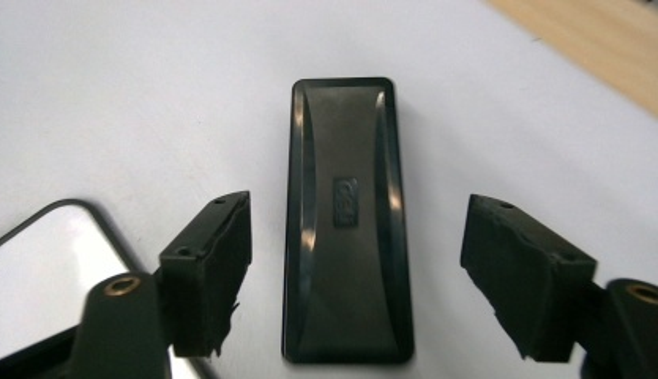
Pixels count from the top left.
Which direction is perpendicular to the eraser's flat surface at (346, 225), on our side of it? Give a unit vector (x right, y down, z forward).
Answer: [-0.05, -0.28, -0.96]
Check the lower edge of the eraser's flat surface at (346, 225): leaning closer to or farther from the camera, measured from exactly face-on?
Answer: closer
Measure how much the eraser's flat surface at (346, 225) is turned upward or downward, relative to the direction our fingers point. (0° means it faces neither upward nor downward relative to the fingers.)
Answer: up by 34 degrees
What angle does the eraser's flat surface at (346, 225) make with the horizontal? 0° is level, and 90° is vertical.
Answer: 2 degrees
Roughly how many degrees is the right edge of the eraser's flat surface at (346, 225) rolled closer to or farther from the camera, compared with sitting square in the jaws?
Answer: closer by 4 degrees
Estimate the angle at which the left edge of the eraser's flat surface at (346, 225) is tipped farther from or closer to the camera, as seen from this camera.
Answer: 0 degrees
